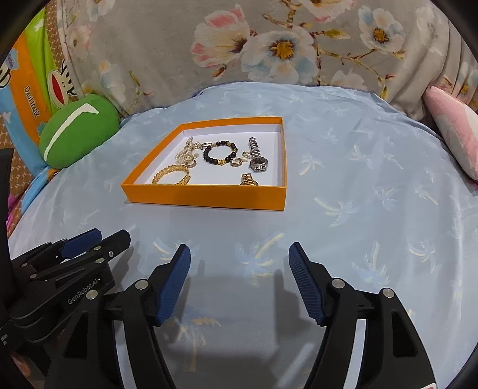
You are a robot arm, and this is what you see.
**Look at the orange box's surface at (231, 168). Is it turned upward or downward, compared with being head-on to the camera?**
upward

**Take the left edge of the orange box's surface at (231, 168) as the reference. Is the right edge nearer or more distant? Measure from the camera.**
nearer

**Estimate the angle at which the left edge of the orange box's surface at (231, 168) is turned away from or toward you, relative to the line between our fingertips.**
away from me by 6°

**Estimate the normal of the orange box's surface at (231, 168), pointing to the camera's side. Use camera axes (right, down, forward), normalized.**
x=-0.10, y=-0.73, z=-0.67

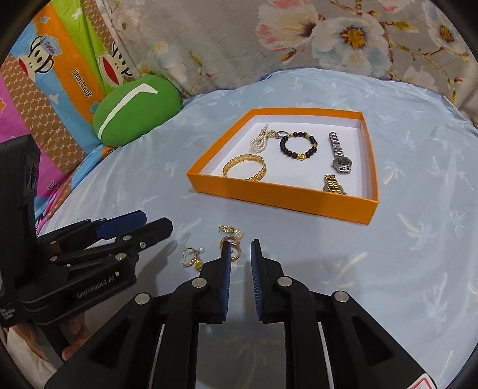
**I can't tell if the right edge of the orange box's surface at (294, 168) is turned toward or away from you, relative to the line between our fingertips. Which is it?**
toward me

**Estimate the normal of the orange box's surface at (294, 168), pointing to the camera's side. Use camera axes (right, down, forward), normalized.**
x=-0.25, y=-0.69, z=-0.68

